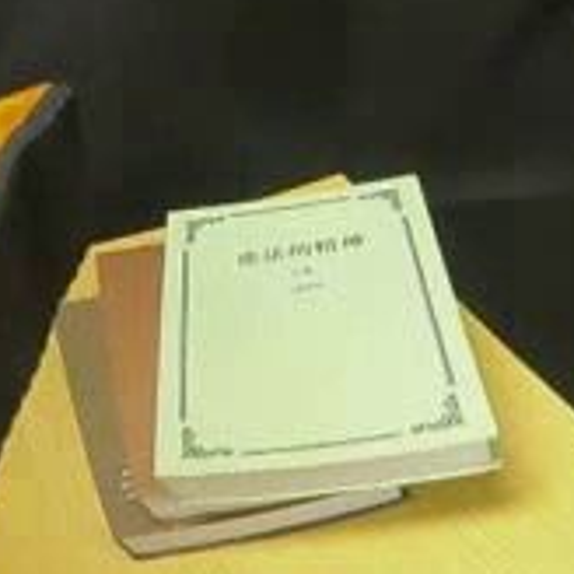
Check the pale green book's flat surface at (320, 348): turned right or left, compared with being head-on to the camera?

Left

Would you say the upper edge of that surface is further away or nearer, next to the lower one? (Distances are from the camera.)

Further away

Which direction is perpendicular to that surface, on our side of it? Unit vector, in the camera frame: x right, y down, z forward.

(-0.22, -0.64, -0.74)

